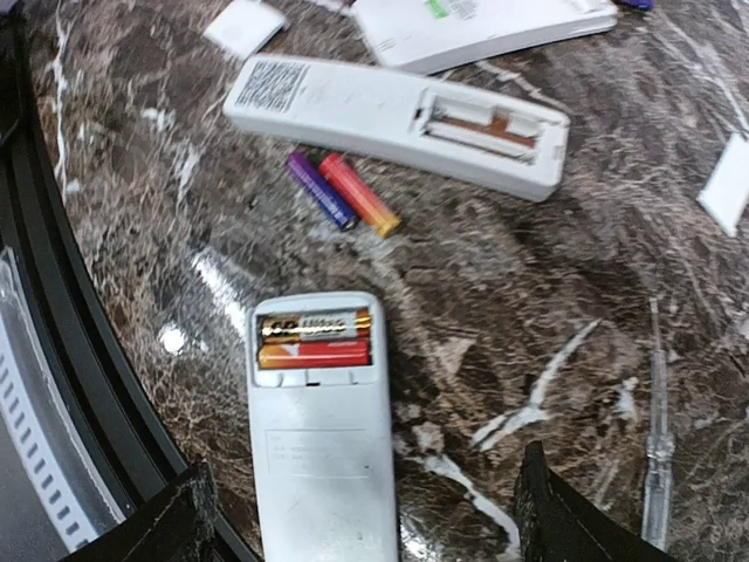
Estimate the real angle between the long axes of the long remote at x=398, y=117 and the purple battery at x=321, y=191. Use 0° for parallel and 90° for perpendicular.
33 deg
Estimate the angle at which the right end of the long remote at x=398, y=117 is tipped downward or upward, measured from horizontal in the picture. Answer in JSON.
{"direction": "down", "degrees": 14}
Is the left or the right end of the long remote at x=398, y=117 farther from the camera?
the left end
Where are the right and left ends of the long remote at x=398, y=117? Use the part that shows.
x=564, y=168 and x=227, y=85
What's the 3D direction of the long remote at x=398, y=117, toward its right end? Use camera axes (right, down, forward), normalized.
x=0.95, y=0.30, z=-0.11
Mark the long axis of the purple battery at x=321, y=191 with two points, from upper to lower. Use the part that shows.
x=290, y=156 and x=351, y=227
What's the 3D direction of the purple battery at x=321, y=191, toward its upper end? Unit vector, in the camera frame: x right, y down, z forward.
x=-0.62, y=-0.75, z=0.21
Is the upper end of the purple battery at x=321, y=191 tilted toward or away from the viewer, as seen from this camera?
away
